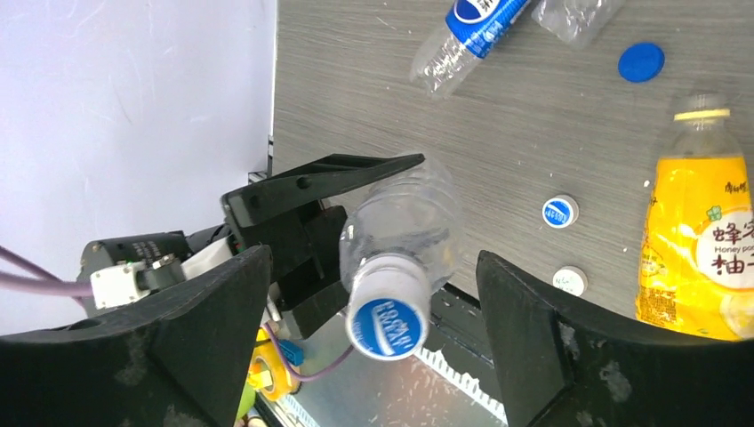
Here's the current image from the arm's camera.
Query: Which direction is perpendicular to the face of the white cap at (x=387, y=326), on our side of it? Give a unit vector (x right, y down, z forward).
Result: [-0.13, 0.32, -0.94]
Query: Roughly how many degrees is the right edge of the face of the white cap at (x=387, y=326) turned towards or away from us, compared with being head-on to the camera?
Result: 7 deg towards
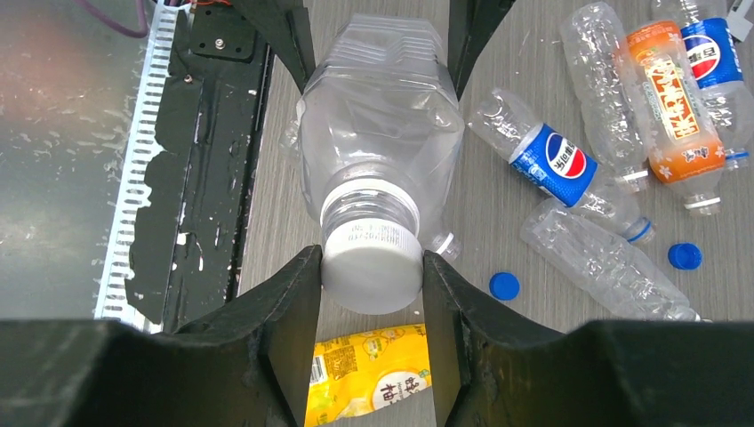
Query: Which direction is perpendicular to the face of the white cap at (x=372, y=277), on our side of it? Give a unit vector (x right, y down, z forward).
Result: [-0.01, 0.51, -0.86]
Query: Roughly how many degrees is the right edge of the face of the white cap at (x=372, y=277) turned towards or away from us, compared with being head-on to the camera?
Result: 2 deg towards
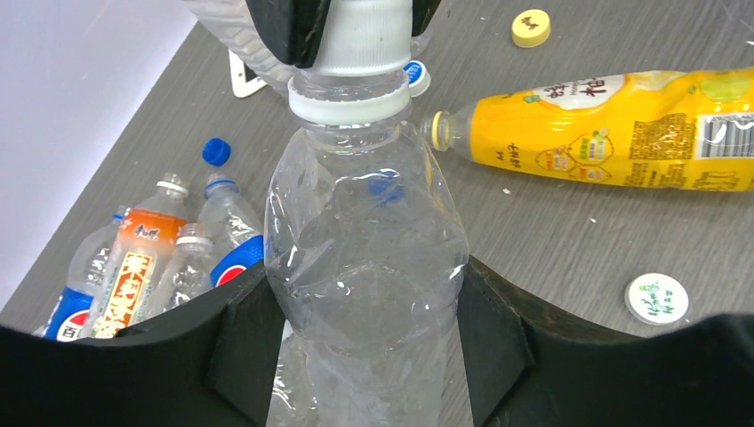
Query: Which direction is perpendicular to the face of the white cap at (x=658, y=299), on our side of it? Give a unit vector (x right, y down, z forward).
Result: [-0.41, -0.33, -0.85]
